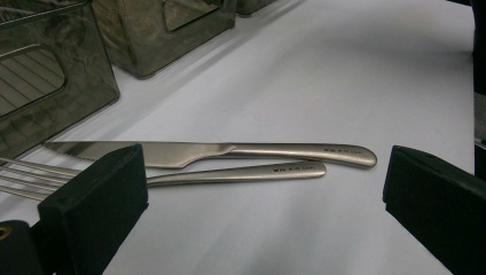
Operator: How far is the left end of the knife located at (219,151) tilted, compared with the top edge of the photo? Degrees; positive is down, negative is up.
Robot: -1
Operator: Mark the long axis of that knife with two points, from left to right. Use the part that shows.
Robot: (43,149) and (376,153)
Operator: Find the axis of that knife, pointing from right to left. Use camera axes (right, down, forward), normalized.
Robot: (-1.00, -0.02, -0.08)
